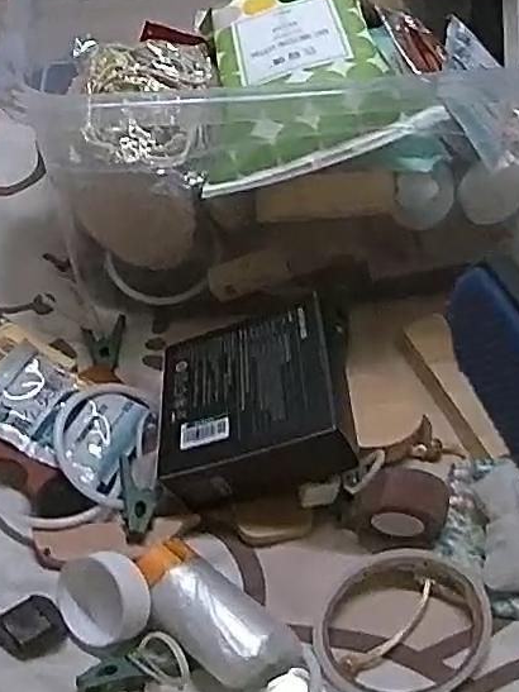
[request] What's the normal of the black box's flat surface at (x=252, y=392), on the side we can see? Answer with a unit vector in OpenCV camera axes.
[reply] x=-0.39, y=-0.58, z=-0.71
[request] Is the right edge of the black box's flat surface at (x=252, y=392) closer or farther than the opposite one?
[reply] Closer.
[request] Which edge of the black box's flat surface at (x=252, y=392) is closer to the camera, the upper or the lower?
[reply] The lower edge.
